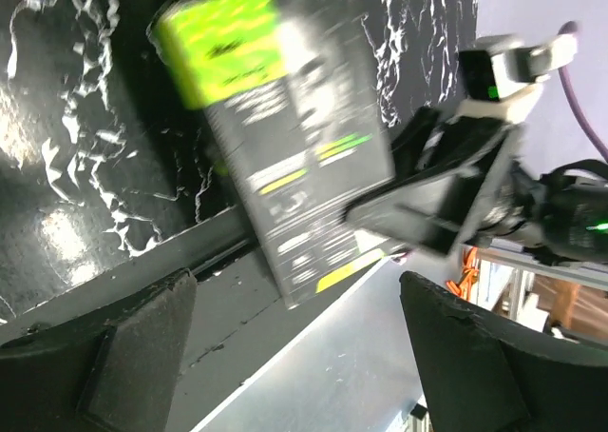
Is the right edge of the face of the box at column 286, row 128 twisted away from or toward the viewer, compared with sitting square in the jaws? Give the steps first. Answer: Normal (right, down, forward): (0.39, 0.27, -0.88)
Line between the fingertips: (1.00, 0.01, 0.00)
Result: Away.
